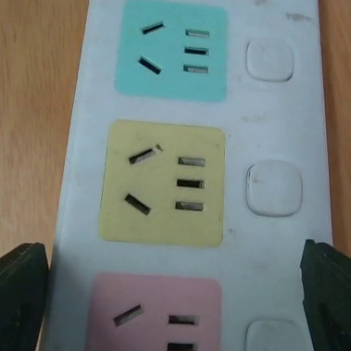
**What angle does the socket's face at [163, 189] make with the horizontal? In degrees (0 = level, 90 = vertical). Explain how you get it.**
Normal (right, down, forward): [0.10, -0.16, -0.98]
Up: [0.04, -0.16, -0.99]
Result: 4°

